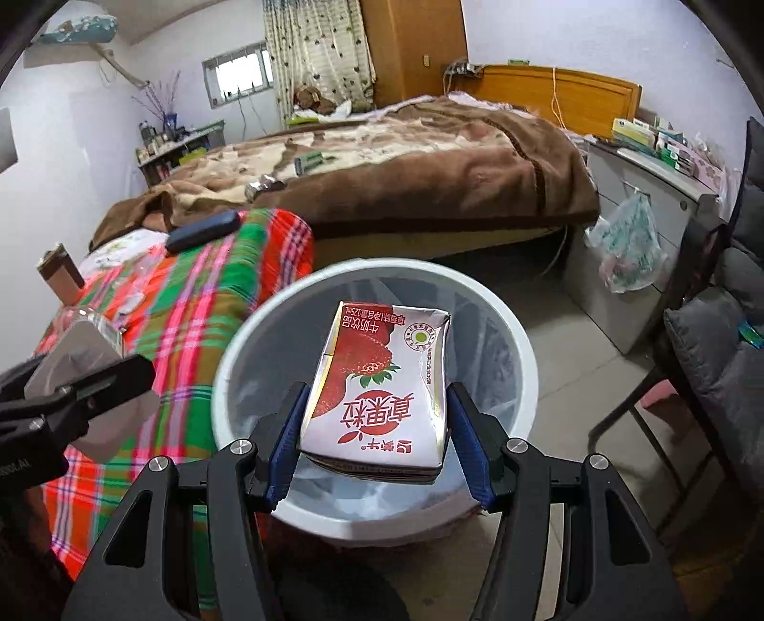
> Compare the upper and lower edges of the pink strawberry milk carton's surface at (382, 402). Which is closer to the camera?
lower
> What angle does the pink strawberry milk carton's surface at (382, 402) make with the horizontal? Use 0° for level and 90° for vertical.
5°
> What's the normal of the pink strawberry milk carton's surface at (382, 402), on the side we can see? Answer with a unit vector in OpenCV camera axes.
x=-0.05, y=-0.69, z=-0.72
